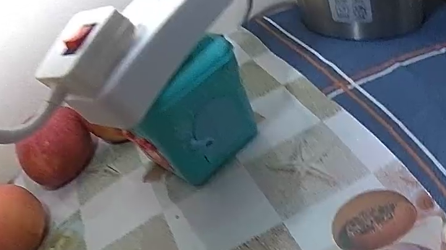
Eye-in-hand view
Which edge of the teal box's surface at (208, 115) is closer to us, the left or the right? left
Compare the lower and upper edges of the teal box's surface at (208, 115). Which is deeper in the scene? lower
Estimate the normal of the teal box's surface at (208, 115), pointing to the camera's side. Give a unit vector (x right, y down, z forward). [0.67, 0.35, -0.65]
